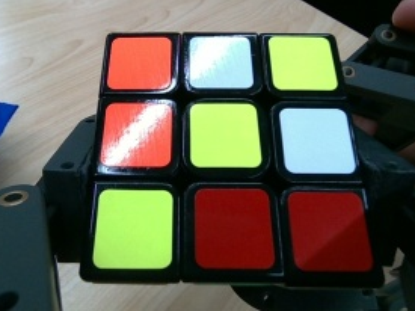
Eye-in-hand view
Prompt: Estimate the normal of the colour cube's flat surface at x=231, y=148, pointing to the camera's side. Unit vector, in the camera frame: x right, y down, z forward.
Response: [0.05, -0.31, -0.95]

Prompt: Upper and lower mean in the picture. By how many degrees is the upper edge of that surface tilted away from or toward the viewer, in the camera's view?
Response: Away from the viewer by 19°

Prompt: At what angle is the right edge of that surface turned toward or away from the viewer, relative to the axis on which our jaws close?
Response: Toward the viewer by 2°

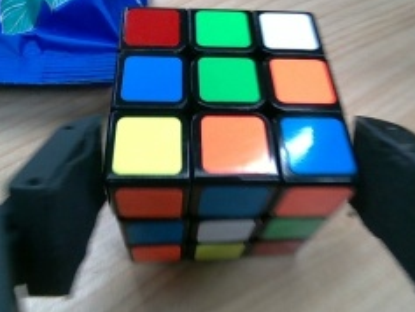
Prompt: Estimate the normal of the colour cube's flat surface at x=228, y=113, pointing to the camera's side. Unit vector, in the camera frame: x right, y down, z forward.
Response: [0.09, -0.48, -0.87]

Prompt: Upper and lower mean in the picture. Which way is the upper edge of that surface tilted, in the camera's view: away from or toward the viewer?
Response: Away from the viewer

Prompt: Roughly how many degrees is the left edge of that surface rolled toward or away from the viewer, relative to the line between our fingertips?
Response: Toward the viewer by 3°

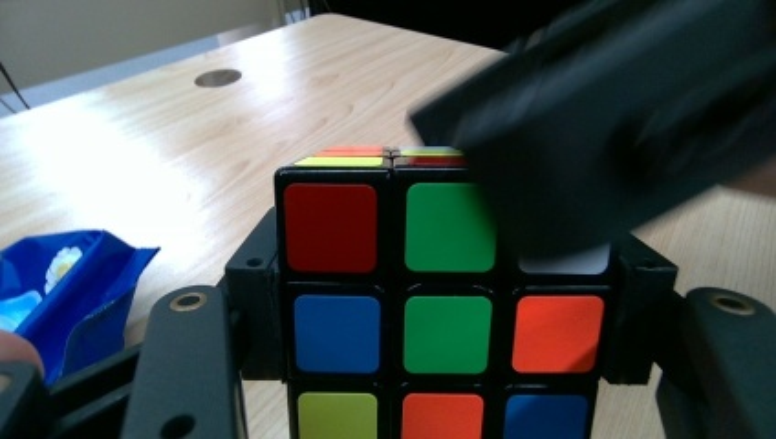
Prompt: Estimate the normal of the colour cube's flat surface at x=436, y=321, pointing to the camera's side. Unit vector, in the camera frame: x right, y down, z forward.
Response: [-0.04, 0.22, -0.98]

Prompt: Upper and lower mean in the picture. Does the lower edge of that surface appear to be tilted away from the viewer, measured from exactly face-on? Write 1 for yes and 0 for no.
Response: 1

